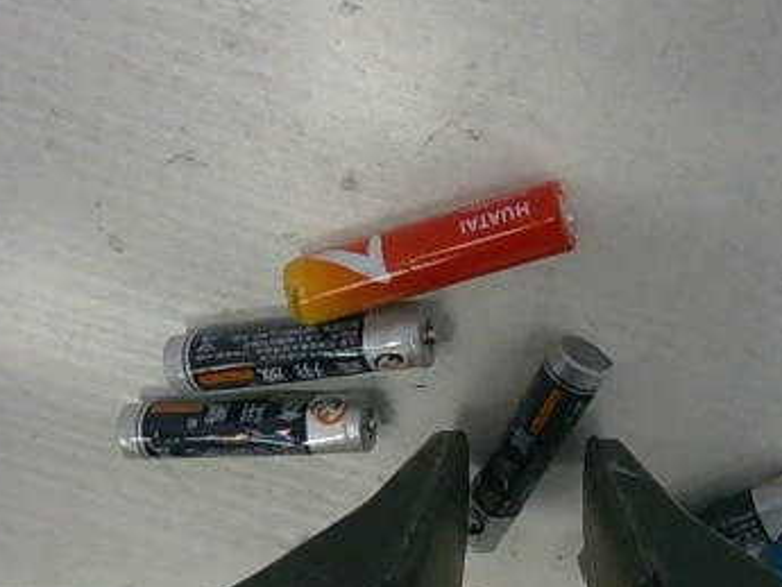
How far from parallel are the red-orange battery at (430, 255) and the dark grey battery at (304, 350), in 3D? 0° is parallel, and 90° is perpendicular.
9 degrees
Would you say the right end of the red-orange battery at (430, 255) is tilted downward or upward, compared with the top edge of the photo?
up
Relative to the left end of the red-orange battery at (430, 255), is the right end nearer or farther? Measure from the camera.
nearer
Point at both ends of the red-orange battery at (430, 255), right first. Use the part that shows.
(570, 214) and (286, 298)
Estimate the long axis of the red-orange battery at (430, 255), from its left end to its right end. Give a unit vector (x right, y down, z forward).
(0.90, -0.27, -0.34)
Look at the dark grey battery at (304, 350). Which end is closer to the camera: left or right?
right
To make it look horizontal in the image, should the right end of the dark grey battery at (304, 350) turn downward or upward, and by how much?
turn it 7 degrees down
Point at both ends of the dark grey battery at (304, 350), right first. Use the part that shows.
(435, 335) and (163, 367)
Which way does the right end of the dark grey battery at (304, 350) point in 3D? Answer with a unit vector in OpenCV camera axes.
(0.94, -0.12, -0.31)
